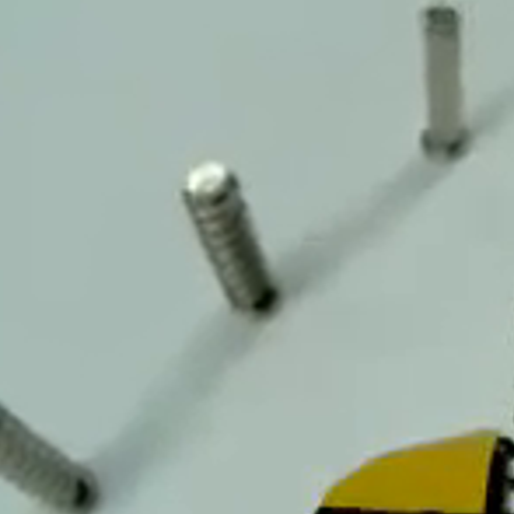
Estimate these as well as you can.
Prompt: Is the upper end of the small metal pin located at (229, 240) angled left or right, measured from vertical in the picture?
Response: Left

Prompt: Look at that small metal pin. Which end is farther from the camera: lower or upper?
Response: The lower end

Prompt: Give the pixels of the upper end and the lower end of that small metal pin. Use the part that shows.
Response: (202, 166) and (259, 314)

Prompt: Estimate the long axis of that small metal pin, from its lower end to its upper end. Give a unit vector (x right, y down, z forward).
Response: [-0.21, -0.58, -0.79]

